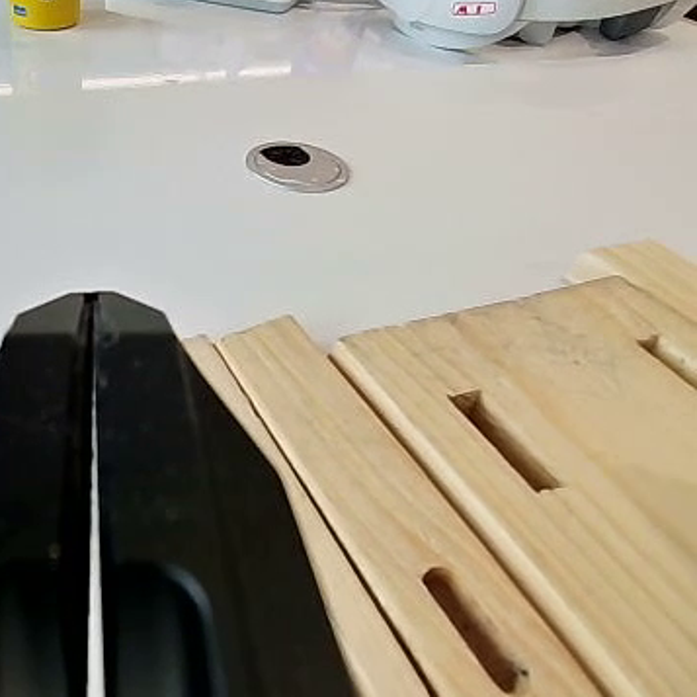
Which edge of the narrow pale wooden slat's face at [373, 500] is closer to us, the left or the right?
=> Left
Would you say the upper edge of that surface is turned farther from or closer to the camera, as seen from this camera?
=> Farther
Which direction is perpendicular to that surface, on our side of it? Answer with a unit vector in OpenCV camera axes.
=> x=0.29, y=-0.71, z=-0.64
